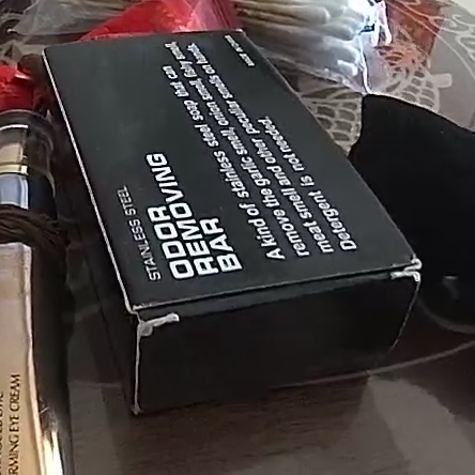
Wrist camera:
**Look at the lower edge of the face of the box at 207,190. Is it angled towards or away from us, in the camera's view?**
Towards us.

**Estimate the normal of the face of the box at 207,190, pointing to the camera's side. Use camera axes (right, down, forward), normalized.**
[0.11, -0.72, -0.68]

